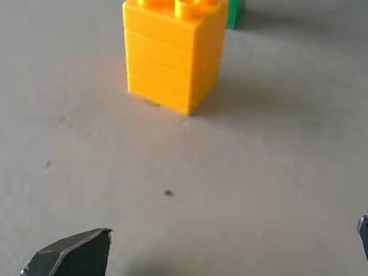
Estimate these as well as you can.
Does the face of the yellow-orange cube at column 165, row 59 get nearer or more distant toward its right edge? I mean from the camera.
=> nearer
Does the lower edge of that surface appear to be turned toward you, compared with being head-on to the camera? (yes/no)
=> no
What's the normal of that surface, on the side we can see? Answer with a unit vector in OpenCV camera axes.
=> x=-0.47, y=0.54, z=-0.70
